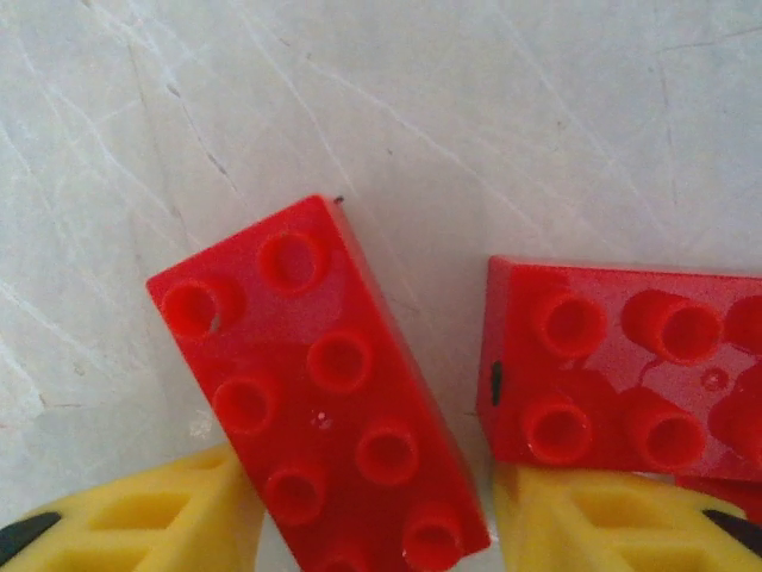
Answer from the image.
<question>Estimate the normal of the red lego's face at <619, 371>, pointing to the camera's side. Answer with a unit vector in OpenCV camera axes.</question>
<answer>[-0.03, 0.12, -0.99]</answer>
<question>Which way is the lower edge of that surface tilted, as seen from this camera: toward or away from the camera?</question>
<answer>Away from the camera</answer>
